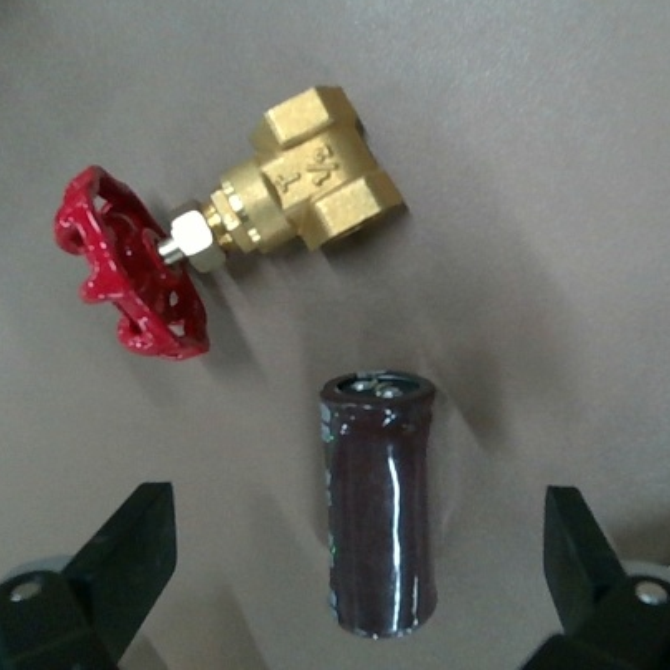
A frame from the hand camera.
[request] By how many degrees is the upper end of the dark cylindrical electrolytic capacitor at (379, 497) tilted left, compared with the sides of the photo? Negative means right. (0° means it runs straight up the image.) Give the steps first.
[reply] Ends: upper (372, 371); lower (388, 638)
Result: 3
